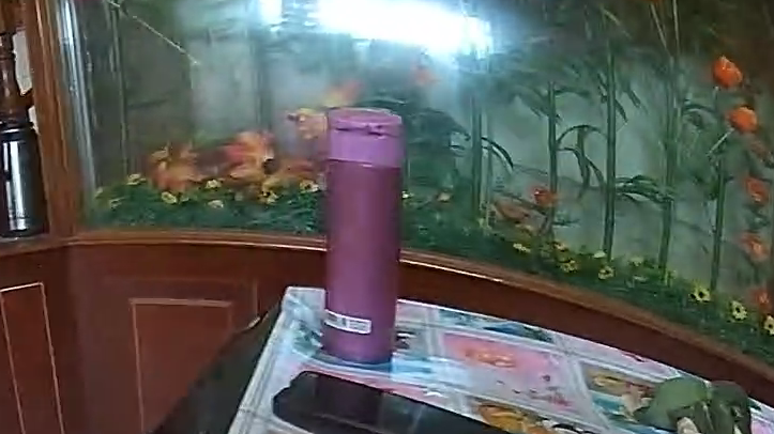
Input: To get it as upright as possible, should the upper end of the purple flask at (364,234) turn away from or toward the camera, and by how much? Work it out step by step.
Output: Ends: upper (365,108); lower (356,362)
Axis, lower to upper (right, down, forward): x=0.10, y=-0.99, z=-0.07
Up: x=0.09, y=-0.99, z=-0.07
Result: 0 degrees
